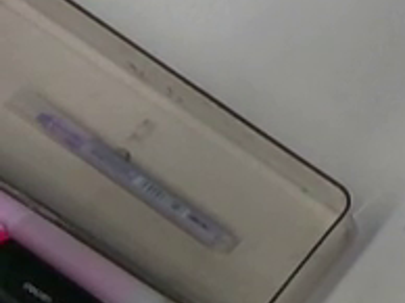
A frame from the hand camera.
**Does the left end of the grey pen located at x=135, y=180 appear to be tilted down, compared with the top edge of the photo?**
No.

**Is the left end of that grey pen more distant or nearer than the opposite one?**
More distant.

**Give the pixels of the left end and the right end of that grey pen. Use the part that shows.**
x=26, y=103 and x=232, y=248

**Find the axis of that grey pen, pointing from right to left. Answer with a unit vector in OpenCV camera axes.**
(-0.73, -0.58, 0.37)

